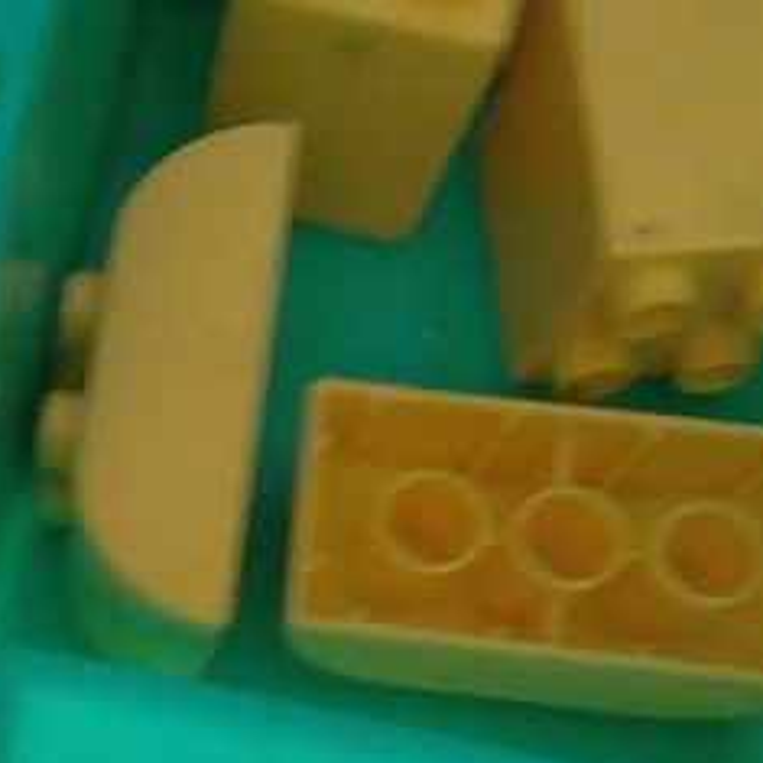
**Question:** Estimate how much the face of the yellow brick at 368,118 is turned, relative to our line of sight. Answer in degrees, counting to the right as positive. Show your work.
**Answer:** Normal (right, down, forward): x=-0.10, y=0.84, z=-0.52
Result: -8

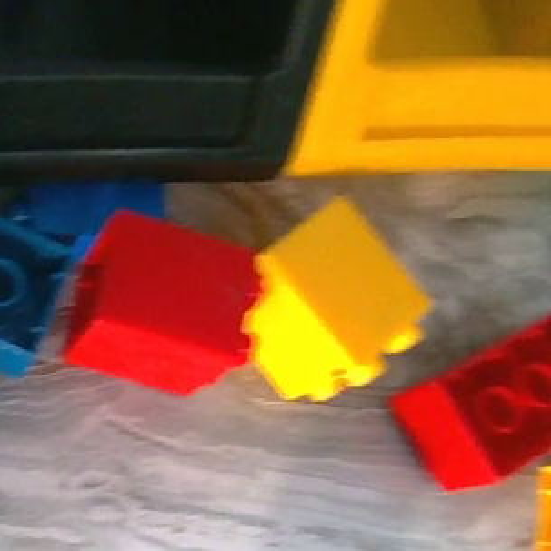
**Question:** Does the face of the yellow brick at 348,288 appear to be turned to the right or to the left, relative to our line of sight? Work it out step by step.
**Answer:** Normal (right, down, forward): x=0.51, y=-0.39, z=-0.77
Result: To the right.

